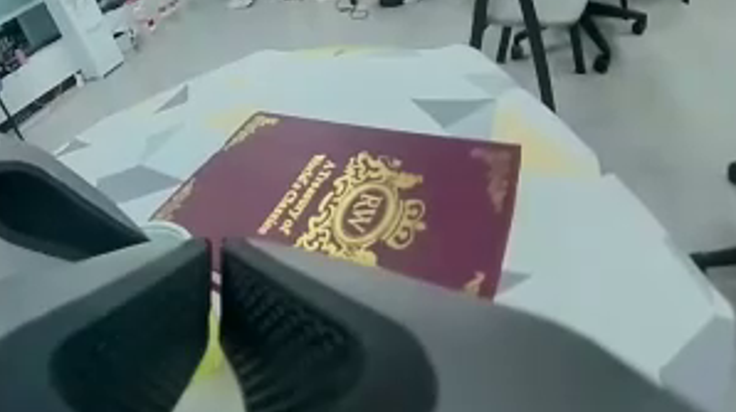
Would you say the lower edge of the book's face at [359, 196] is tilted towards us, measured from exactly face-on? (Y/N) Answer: Y
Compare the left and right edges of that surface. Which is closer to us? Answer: right
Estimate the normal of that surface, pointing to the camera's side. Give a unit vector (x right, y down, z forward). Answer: [-0.12, -0.65, -0.75]
